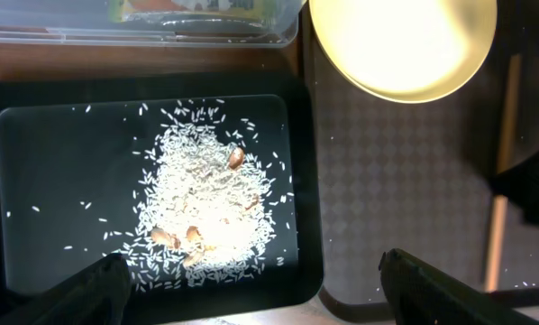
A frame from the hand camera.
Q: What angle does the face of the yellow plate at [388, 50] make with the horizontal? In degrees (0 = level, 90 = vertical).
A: 2 deg
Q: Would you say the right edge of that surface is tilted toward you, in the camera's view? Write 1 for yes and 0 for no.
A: 0
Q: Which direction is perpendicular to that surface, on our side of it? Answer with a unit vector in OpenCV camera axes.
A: x=0.17, y=-0.05, z=-0.98
